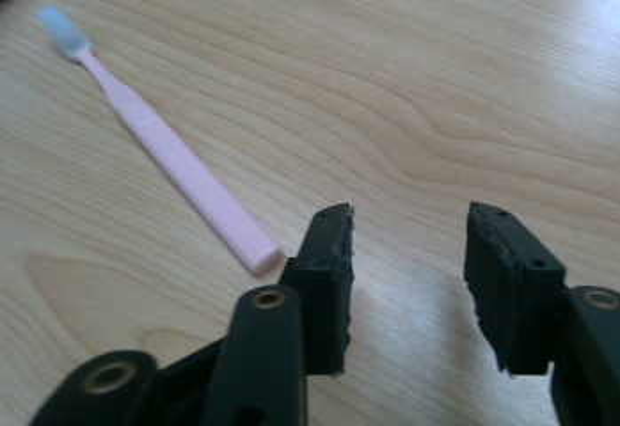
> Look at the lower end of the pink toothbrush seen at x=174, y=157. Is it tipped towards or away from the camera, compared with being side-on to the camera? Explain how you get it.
Ends: lower x=272, y=265; upper x=40, y=9
Axis, upper to lower (right, down, forward): x=0.63, y=0.61, z=-0.49
Result: Towards the camera
